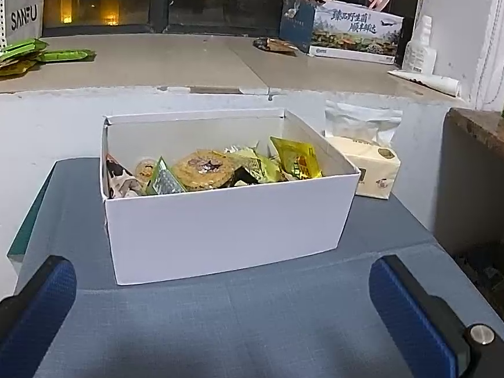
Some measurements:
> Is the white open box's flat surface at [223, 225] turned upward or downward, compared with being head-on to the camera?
down
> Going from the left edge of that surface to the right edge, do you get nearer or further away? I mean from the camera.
further away
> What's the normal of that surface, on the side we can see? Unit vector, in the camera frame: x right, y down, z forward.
[0.36, 0.55, -0.76]
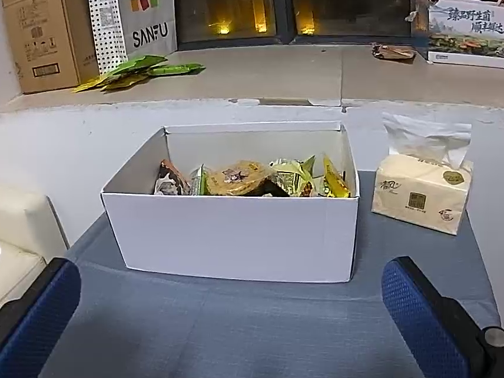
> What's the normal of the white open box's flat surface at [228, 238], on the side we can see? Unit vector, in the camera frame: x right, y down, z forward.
[-0.15, 0.53, -0.84]
